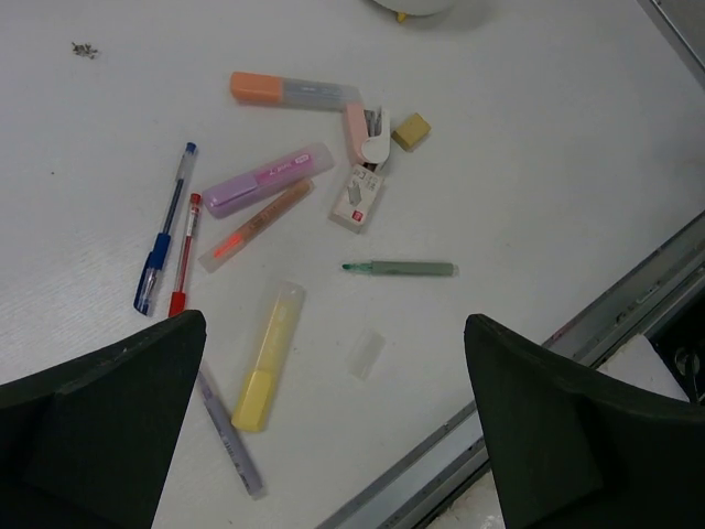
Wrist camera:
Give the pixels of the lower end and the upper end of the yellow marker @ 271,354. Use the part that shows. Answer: 246,430 and 295,284
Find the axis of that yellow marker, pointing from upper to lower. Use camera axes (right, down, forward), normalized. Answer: [-0.26, 0.89, -0.38]
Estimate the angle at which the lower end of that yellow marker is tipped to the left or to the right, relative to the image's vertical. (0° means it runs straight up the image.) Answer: Left by 19°.
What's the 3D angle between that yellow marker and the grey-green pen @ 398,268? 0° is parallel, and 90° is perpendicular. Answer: 72°.
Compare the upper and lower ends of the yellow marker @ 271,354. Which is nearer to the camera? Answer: Lower.
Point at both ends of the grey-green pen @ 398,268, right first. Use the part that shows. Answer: 455,269 and 343,267
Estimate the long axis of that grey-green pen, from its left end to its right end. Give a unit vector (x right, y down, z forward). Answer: [0.98, 0.02, 0.21]
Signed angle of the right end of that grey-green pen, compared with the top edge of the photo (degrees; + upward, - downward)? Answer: -1
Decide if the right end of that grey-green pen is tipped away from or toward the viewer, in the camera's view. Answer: Away.
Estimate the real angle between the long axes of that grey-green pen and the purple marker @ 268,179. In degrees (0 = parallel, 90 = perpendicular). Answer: 31°.
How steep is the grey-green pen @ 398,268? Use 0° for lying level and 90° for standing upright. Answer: 1°.
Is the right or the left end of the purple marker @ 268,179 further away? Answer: Right.
